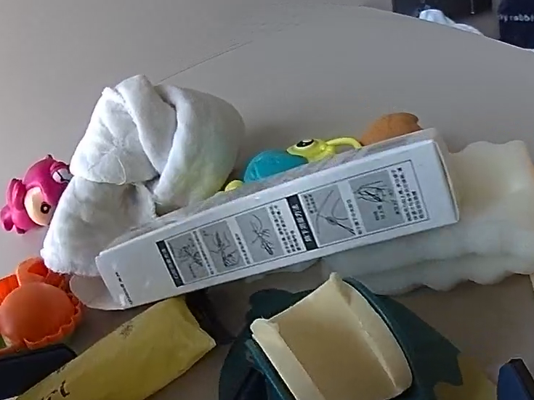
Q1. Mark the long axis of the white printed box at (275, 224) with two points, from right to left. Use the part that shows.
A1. (453, 175) and (101, 280)

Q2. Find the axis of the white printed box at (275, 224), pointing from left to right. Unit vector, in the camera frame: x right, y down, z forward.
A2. [0.88, -0.27, -0.38]

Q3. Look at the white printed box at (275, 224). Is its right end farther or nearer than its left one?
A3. nearer

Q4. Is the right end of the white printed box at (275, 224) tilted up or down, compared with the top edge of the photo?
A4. up

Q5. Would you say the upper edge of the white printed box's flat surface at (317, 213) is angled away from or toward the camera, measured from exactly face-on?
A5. toward

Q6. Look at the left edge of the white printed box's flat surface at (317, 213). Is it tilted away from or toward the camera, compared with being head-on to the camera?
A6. away

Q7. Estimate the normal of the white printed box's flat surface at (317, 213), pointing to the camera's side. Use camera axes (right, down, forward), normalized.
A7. [-0.32, 0.27, -0.91]

